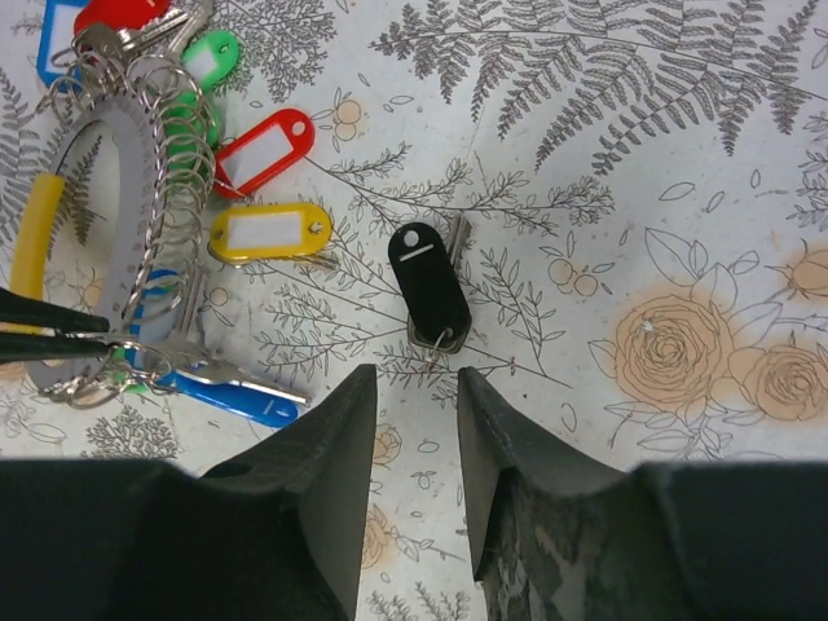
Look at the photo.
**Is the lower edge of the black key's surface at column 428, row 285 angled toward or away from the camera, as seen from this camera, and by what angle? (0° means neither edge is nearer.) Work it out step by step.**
Normal (right, down, forward): x=-0.24, y=-0.06, z=-0.97
Result: toward the camera by 6°

